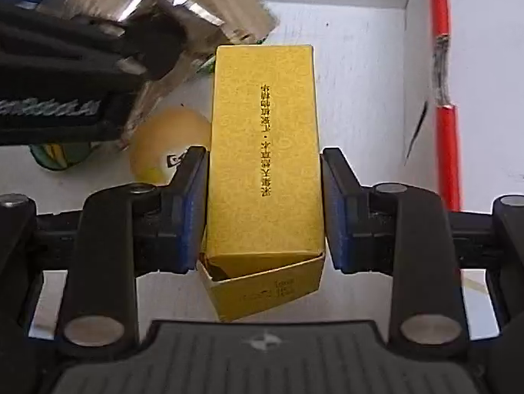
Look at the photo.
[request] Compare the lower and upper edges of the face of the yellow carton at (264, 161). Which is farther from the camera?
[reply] the upper edge
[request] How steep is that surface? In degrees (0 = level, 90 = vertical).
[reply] 6 deg
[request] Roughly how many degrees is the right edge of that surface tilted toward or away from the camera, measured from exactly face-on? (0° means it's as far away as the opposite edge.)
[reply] toward the camera by 2 deg
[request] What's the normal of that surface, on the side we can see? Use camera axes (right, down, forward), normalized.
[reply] [-0.04, -0.39, -0.92]
